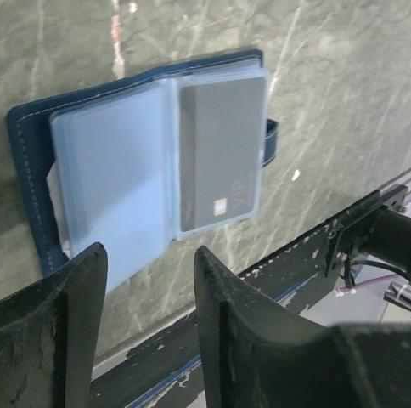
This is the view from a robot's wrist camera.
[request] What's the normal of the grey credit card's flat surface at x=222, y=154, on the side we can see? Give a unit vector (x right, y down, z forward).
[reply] x=0.59, y=0.40, z=-0.71
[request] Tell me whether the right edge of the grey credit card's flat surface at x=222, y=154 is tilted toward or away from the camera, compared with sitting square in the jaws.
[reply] Away.
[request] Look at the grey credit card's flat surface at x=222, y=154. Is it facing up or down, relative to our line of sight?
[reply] Down.
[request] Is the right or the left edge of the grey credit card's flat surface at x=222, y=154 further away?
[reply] Right.
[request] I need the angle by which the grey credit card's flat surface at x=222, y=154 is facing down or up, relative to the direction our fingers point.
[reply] 23 deg up.
